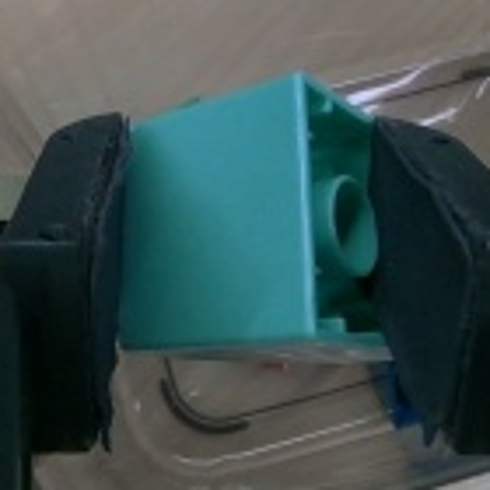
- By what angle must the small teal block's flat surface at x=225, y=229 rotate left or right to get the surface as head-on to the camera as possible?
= turn it right by 34°
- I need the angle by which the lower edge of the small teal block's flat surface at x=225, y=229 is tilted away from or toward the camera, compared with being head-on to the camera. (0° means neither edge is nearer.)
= toward by 12°
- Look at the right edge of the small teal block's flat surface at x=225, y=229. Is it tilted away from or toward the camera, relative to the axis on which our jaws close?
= toward
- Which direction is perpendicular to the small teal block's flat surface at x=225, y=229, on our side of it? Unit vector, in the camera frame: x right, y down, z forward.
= x=-0.53, y=-0.16, z=-0.83
